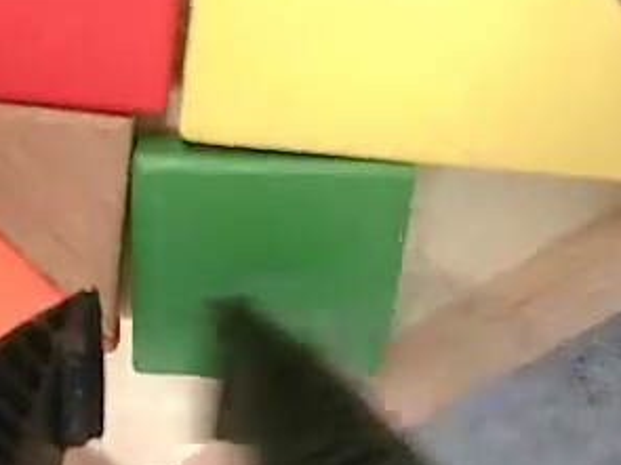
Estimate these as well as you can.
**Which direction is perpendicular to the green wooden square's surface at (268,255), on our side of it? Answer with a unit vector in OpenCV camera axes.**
x=0.15, y=0.55, z=-0.82

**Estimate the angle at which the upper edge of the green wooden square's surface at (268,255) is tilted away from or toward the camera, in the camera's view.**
35 degrees toward the camera.

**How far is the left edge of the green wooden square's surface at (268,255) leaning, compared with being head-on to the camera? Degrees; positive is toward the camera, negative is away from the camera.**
8

